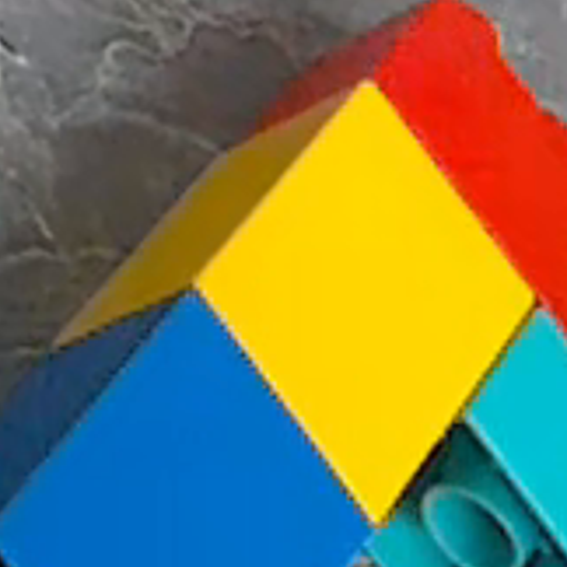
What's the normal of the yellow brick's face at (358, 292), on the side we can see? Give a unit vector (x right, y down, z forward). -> x=0.58, y=-0.27, z=-0.76
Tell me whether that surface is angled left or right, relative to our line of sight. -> right
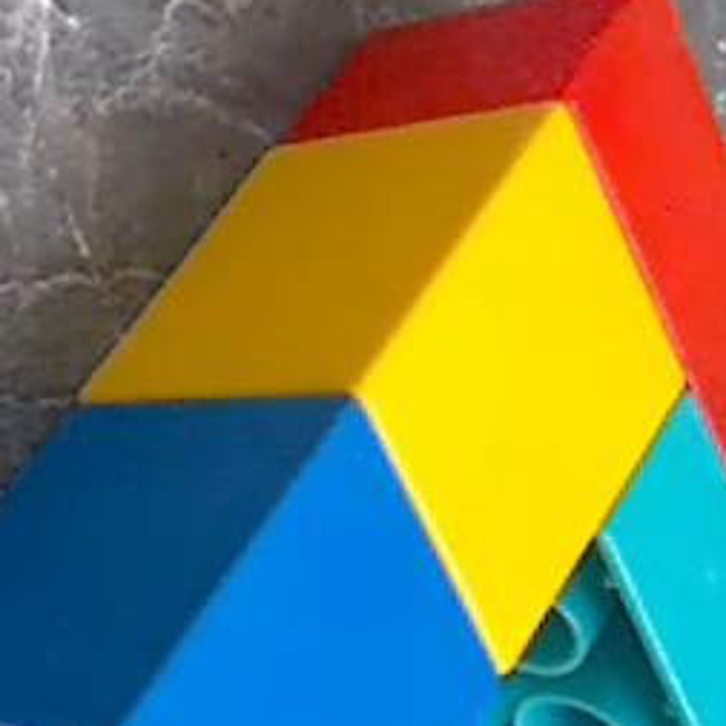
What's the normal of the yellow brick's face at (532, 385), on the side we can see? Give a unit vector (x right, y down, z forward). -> x=0.80, y=-0.06, z=-0.60
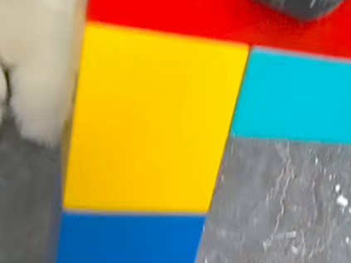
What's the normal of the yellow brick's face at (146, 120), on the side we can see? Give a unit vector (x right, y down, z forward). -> x=0.15, y=0.49, z=-0.86
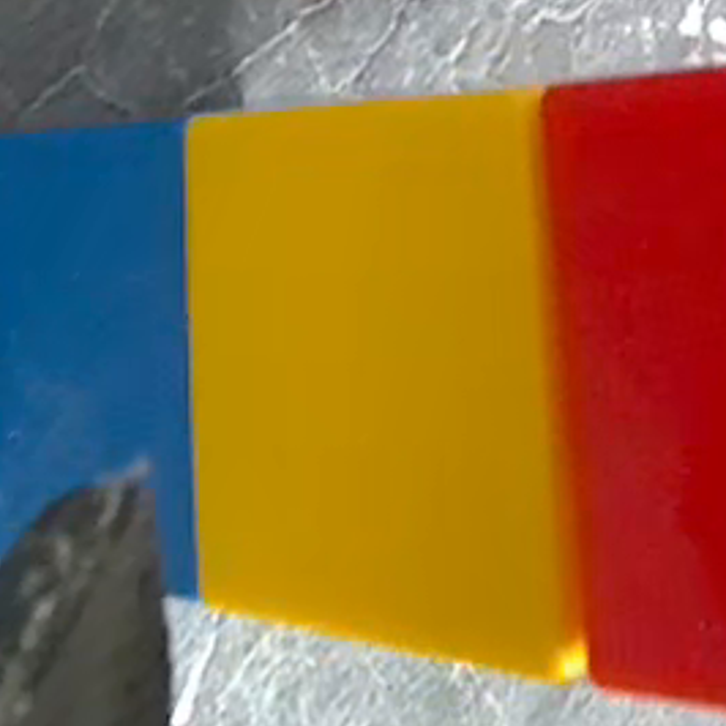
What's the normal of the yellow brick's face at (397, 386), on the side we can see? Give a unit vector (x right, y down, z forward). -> x=-0.80, y=0.13, z=-0.58
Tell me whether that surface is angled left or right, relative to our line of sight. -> left
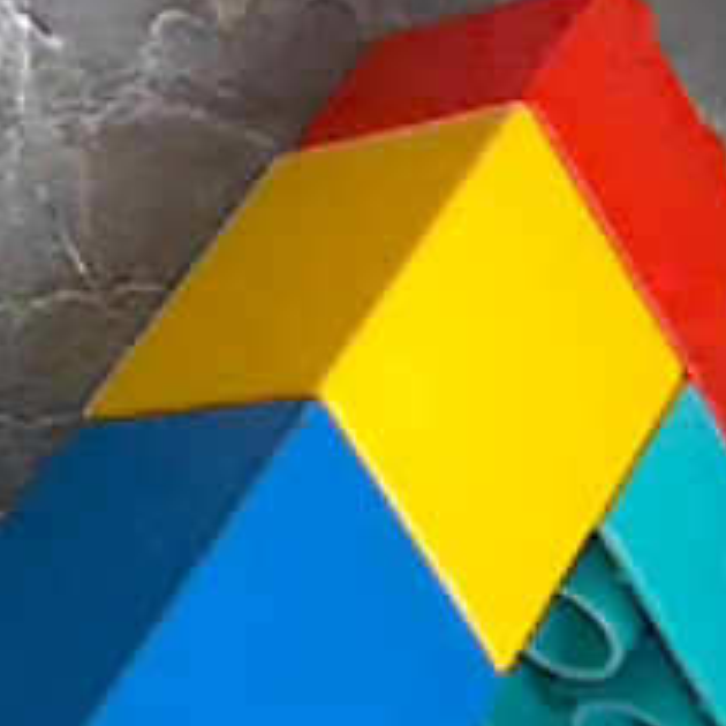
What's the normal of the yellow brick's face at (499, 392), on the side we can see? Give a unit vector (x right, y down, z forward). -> x=0.72, y=-0.11, z=-0.69
